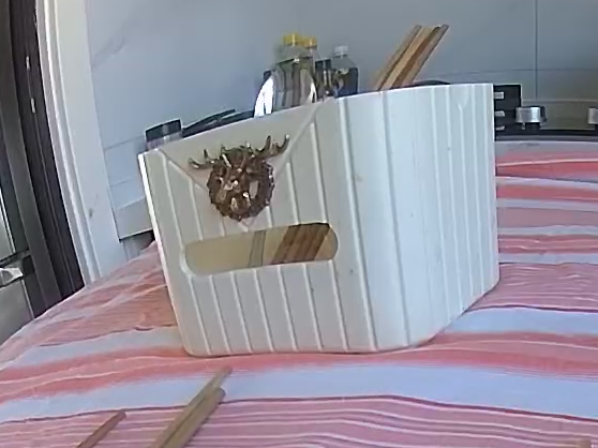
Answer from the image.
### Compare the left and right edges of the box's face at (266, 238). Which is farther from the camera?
The left edge

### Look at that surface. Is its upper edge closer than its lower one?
Yes

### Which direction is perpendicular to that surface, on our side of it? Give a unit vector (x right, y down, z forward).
x=-0.55, y=0.26, z=-0.79

